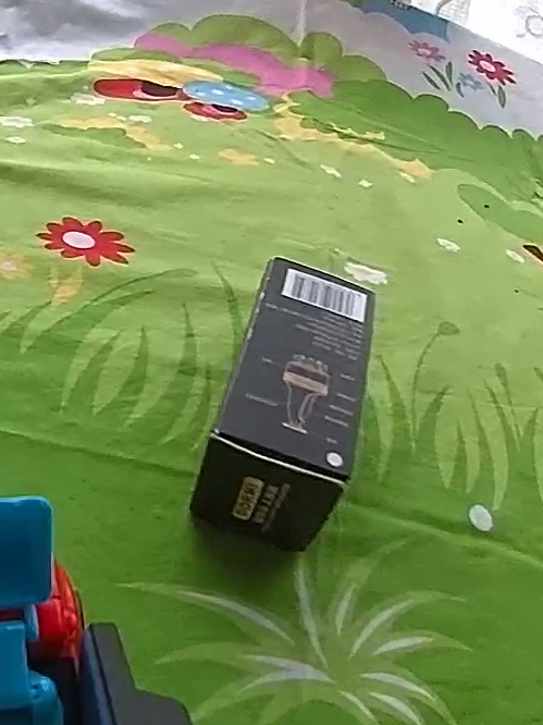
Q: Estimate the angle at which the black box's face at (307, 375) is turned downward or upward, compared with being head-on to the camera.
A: 44° upward
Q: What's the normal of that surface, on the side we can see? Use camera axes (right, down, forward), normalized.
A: x=0.24, y=-0.68, z=-0.69
